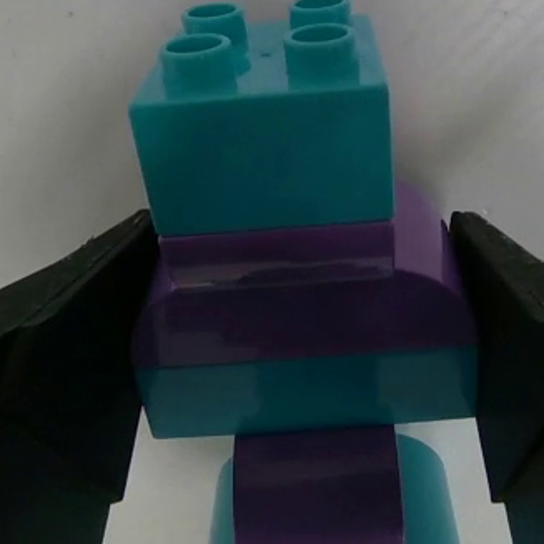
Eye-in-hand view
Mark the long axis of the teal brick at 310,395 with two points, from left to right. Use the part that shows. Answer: 136,406 and 480,382
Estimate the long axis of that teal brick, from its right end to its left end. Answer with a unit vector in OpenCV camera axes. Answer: (-0.99, 0.06, 0.09)
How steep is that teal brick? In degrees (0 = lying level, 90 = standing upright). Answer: 1°
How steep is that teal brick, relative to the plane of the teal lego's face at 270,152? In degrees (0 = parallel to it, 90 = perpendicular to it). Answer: 1°
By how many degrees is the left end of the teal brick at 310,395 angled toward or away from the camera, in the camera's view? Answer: 2° away
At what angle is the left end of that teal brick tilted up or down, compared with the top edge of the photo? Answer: 4° down
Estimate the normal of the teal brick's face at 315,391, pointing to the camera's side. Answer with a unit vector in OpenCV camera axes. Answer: (-0.03, 0.60, -0.80)
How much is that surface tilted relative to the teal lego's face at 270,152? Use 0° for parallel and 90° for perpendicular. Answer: 3°
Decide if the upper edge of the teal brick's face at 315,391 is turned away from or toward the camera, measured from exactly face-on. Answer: Toward
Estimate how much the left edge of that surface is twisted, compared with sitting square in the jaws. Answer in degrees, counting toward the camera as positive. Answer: 3
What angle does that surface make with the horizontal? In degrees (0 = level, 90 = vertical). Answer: 1°
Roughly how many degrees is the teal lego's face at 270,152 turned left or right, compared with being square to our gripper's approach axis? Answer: 2° right
